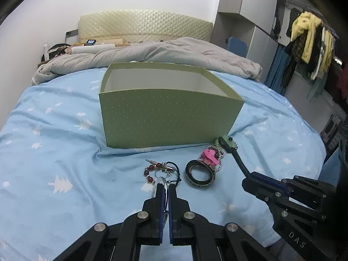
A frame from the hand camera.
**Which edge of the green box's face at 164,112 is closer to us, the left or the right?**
Left

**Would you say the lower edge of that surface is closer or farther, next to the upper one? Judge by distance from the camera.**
Farther

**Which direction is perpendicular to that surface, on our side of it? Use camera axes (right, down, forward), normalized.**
(0.28, 0.61, -0.74)

